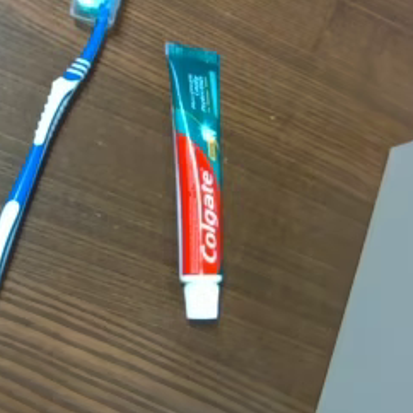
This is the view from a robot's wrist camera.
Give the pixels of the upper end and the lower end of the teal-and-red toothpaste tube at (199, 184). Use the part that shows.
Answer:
(193, 41) and (204, 320)
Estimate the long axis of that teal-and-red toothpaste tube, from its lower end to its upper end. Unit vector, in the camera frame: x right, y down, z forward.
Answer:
(-0.04, -0.99, 0.16)
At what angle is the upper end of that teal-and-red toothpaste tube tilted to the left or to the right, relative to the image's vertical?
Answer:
to the left by 2 deg
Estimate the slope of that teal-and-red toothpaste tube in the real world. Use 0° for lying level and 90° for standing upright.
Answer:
3 deg
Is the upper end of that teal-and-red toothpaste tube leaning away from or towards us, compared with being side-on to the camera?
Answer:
away from us
